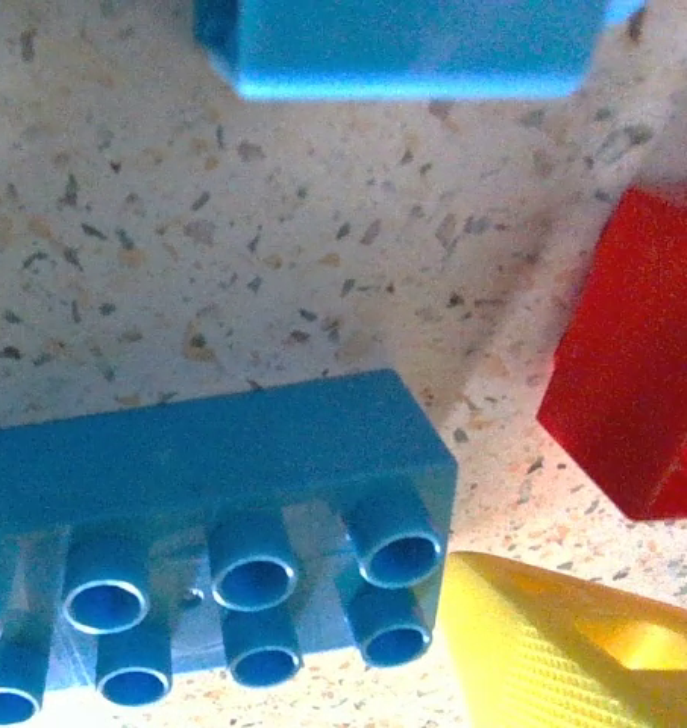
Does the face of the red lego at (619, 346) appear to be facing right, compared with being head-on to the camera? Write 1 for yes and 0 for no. 0
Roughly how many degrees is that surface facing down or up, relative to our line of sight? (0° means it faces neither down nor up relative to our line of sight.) 5 degrees up
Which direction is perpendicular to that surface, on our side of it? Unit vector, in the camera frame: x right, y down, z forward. x=-0.96, y=-0.04, z=-0.27
